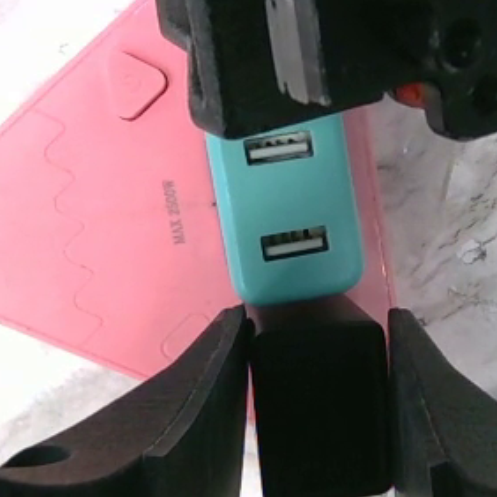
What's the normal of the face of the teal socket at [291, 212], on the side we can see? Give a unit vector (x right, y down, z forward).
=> (0.00, 0.06, -1.00)
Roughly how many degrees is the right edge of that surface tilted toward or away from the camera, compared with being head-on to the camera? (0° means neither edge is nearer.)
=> Away from the camera by 4 degrees
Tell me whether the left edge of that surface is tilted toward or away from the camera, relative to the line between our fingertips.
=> Toward the camera
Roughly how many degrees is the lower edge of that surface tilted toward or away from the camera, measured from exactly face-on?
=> 0 degrees
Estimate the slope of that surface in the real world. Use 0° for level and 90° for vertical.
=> 10 degrees
